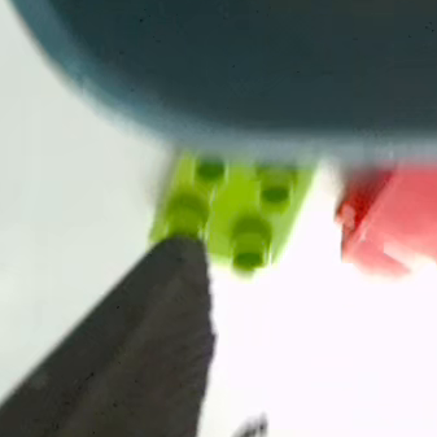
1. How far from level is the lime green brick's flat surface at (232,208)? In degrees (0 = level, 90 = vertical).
3°
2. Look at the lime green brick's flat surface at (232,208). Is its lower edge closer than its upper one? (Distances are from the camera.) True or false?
False
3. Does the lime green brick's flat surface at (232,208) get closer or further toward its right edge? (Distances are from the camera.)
Closer
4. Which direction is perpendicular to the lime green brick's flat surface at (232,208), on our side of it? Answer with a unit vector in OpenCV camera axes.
x=-0.15, y=0.46, z=-0.87
